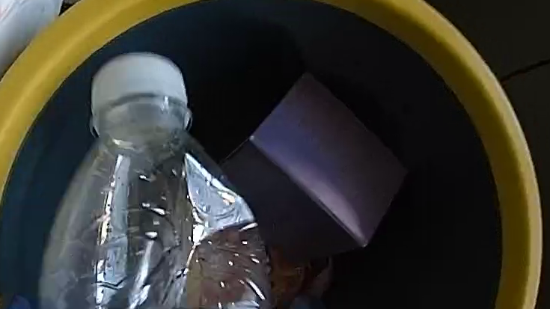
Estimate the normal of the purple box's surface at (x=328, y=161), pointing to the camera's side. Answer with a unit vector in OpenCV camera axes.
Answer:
[0.29, -0.16, -0.94]
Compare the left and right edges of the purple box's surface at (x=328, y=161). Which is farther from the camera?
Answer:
Right.
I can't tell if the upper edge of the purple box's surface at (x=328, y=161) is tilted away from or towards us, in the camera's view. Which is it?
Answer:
Away.
